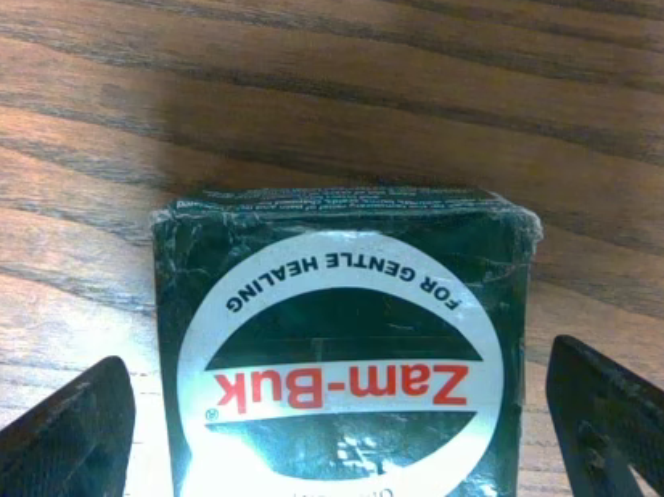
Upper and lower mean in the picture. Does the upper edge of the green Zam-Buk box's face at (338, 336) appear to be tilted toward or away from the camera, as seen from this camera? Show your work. Normal (right, down, forward): x=0.05, y=0.18, z=-0.98
Result: Toward the camera
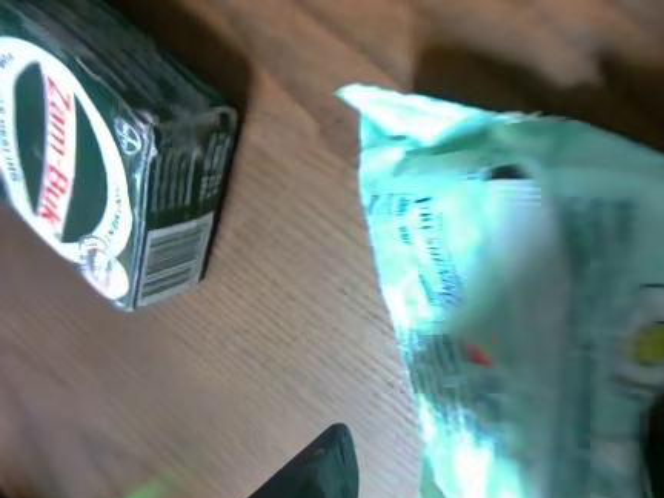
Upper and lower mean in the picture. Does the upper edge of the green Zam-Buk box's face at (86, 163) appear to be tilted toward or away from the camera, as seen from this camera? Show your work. Normal (right, down, forward): x=-0.65, y=0.29, z=-0.70
Result: Toward the camera
